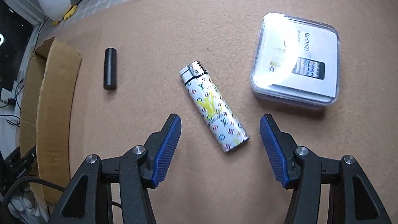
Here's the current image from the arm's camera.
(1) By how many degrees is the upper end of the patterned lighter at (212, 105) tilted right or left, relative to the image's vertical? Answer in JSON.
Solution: {"direction": "left", "degrees": 30}
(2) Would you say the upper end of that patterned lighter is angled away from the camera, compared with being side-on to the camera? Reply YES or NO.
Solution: YES
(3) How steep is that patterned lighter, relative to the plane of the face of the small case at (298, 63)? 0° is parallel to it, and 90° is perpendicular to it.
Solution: 1 degree
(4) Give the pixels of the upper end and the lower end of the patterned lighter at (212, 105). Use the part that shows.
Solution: (189, 63) and (236, 146)
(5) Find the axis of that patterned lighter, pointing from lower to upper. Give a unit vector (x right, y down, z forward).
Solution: (-0.45, -0.85, 0.27)
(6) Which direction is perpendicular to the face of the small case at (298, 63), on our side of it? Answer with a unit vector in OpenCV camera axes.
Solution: (-0.33, -0.10, -0.94)
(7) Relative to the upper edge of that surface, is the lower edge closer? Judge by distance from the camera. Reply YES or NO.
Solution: YES
